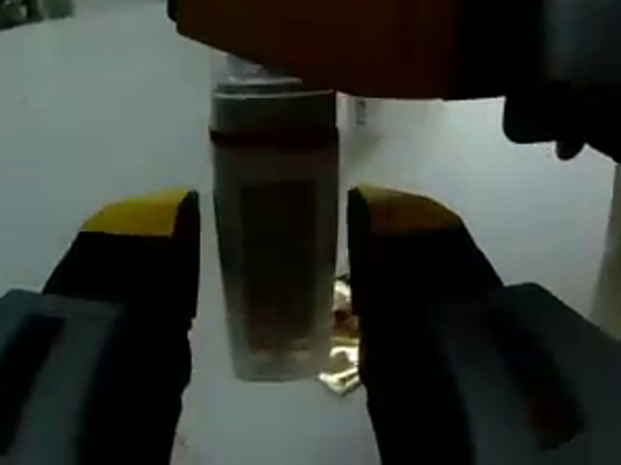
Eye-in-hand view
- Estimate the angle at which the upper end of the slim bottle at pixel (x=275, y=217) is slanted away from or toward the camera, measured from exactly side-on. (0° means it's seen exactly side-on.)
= 39 degrees toward
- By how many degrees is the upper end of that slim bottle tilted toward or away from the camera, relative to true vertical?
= 4 degrees away
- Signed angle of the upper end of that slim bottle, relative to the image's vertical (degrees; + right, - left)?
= -4
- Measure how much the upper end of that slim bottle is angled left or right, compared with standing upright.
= 0 degrees
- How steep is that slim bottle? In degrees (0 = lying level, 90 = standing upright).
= 86 degrees
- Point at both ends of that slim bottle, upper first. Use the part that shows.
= (x=263, y=52) and (x=287, y=379)
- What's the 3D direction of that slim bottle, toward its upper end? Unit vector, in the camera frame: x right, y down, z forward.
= x=-0.03, y=-0.82, z=-0.58
